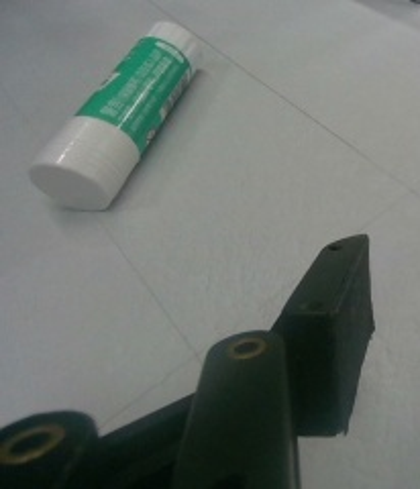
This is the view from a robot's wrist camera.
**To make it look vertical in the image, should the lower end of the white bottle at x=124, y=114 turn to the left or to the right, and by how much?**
turn it to the right by 38 degrees

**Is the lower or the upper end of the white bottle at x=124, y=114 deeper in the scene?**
the upper end

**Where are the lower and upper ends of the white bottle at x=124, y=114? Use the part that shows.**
x=55, y=201 and x=189, y=32

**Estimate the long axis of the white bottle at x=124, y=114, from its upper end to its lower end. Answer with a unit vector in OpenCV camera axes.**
[-0.34, 0.81, -0.48]

